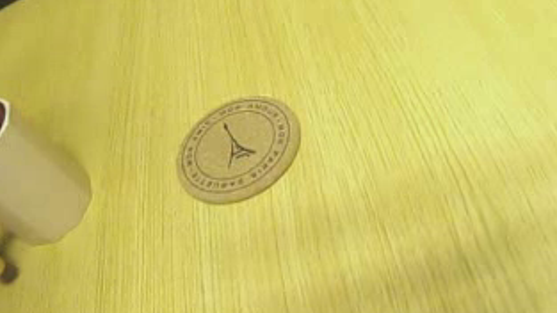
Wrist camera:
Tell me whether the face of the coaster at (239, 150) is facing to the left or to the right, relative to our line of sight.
to the left
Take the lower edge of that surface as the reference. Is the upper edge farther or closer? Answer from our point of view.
farther
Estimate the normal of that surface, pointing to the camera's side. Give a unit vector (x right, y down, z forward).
[-0.39, -0.57, -0.73]
